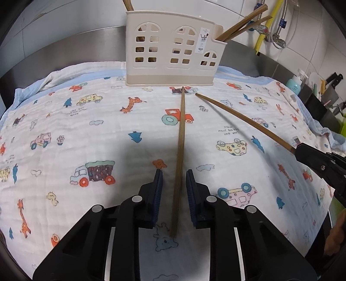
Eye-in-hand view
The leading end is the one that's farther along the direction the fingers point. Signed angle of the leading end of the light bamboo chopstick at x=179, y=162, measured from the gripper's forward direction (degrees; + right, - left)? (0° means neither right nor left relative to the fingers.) 6
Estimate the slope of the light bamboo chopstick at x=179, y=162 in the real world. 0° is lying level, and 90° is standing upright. 1 deg
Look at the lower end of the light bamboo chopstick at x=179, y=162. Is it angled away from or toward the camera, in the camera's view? toward
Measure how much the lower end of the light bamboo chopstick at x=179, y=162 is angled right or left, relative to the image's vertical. 4 deg left
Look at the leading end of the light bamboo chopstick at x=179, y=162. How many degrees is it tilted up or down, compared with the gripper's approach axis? 36 deg up
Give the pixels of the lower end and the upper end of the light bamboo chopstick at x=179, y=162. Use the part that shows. x=173, y=237 and x=184, y=87
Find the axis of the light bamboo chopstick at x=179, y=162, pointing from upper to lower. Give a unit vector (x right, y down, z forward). x=-0.09, y=0.78, z=-0.62
